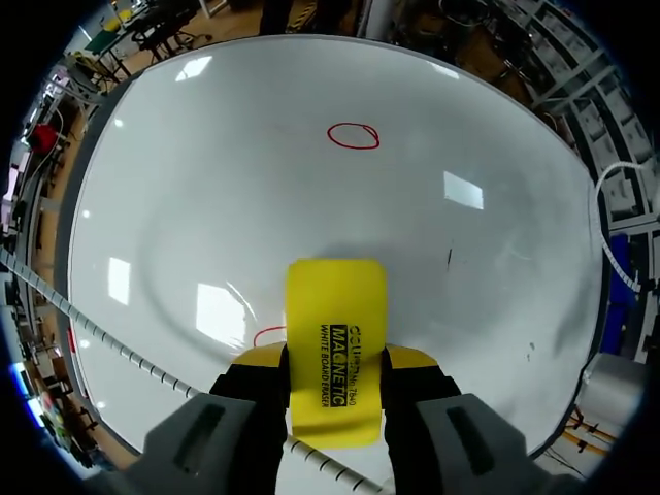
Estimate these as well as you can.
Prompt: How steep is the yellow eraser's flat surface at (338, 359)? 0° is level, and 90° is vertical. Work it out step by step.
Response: Normal (right, down, forward): [0.04, -0.21, -0.98]
Up: [0.03, -0.09, -1.00]
Result: 7°

